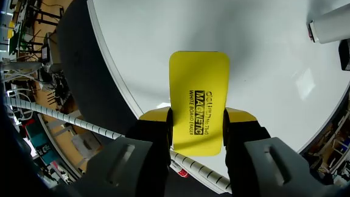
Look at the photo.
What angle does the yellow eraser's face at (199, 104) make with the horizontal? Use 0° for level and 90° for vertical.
4 degrees
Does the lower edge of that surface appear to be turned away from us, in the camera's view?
yes
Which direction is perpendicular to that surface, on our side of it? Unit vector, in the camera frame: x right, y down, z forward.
(-0.20, 0.37, -0.90)
